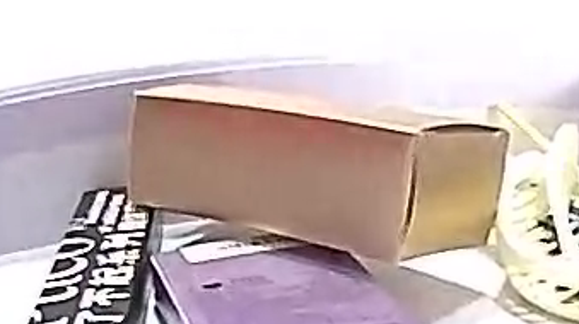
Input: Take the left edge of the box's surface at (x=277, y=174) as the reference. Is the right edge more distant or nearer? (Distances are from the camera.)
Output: Nearer
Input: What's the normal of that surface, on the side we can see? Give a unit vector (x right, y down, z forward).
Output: (-0.63, 0.04, -0.77)
